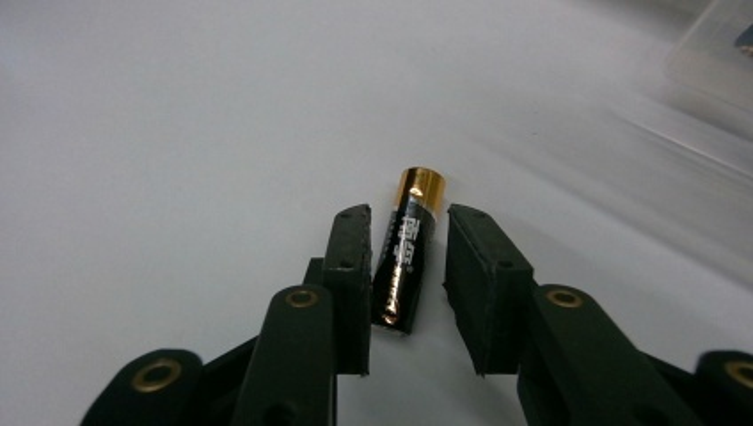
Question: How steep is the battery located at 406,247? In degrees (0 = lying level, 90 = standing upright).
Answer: 1 deg

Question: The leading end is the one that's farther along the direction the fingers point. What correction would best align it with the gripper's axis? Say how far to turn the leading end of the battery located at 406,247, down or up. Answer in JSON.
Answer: {"turn": "down", "degrees": 51}

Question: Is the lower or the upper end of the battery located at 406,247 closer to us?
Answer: lower

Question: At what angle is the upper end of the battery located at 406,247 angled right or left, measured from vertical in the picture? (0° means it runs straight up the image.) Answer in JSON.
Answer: {"direction": "right", "degrees": 14}

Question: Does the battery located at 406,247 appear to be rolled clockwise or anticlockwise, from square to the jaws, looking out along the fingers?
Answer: clockwise

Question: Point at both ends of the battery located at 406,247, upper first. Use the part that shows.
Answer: 426,168 and 386,329

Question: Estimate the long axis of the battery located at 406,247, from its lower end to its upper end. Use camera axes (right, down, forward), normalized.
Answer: (0.26, -0.90, 0.36)

